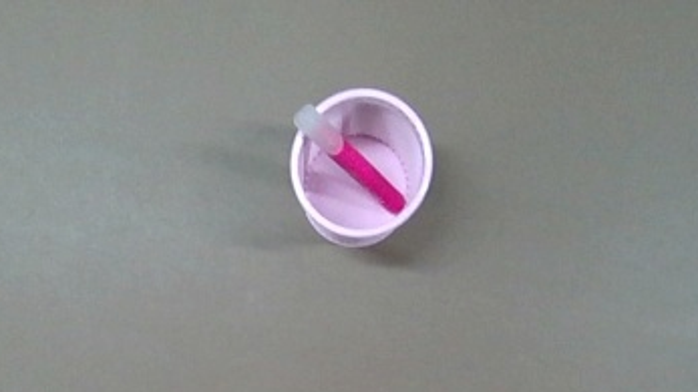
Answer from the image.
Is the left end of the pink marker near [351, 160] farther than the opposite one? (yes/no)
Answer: no
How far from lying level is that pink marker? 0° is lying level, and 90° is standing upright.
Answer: 51 deg
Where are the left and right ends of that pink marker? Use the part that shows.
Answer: [299, 111] and [402, 208]
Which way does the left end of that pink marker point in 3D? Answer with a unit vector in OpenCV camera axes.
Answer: x=-0.52, y=-0.44, z=-0.73
